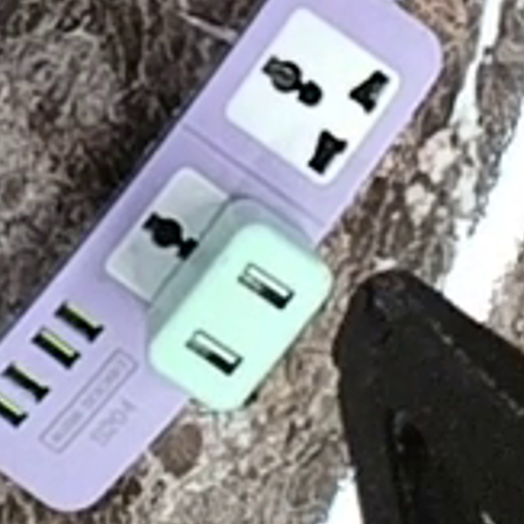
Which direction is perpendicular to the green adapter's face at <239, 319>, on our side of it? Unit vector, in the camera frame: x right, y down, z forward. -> x=0.10, y=0.18, z=-0.98
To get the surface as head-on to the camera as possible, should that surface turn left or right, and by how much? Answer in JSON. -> {"turn": "left", "degrees": 5}
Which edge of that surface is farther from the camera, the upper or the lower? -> Lower.
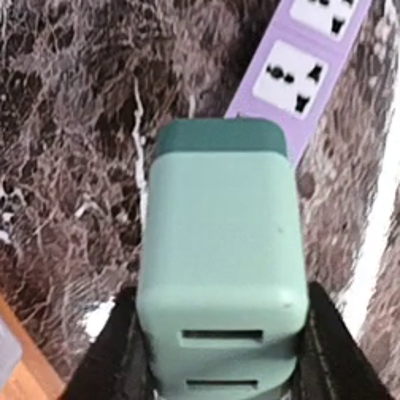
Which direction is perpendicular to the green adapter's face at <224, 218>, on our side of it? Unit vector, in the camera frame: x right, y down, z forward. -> x=-0.02, y=-0.66, z=-0.75
